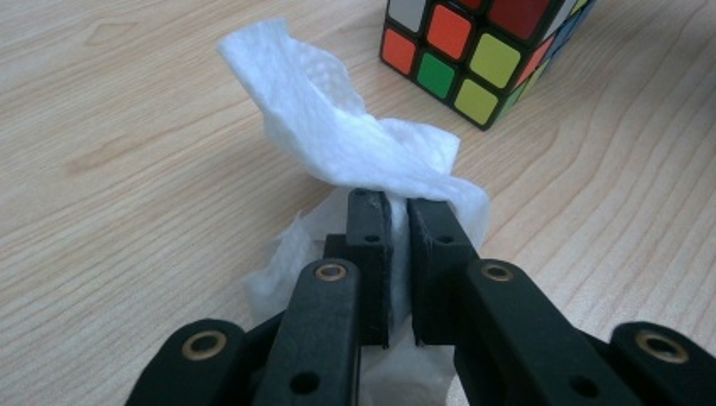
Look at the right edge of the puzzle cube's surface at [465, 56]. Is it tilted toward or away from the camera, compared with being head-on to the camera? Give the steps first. Normal (right, down, forward): x=-0.65, y=0.60, z=-0.48
Result: toward the camera
